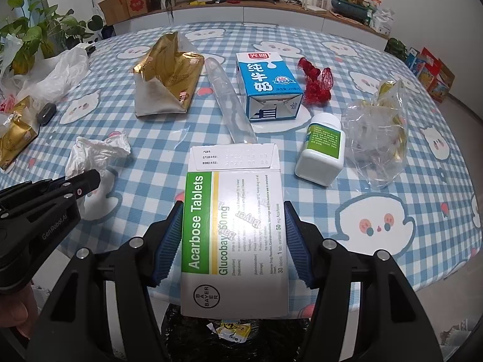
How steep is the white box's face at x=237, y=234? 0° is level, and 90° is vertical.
5°

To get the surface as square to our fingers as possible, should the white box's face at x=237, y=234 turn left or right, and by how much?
turn it right by 1°

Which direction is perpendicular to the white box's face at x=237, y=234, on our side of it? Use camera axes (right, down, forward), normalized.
(0.02, -0.37, -0.93)

